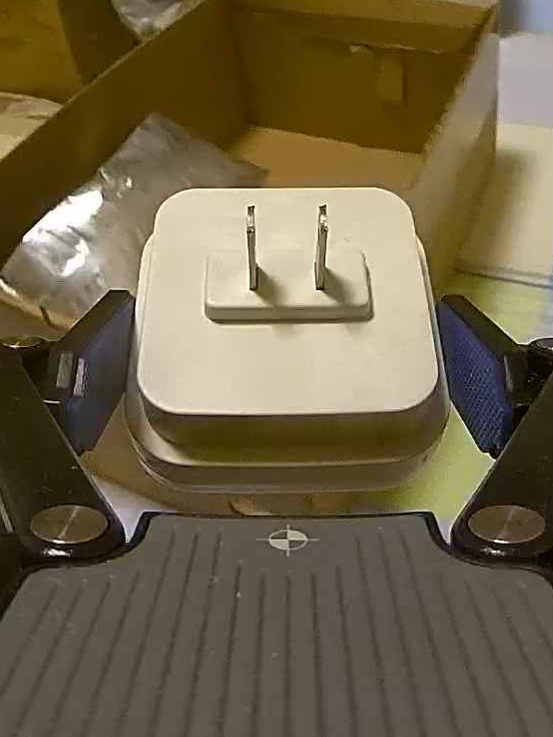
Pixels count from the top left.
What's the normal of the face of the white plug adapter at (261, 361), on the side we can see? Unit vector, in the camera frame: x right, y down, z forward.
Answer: (-0.03, -0.57, -0.82)
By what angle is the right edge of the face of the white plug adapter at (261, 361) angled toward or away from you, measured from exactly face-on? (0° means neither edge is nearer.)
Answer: Toward me by 3 deg
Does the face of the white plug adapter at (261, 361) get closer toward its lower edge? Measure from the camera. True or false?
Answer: True
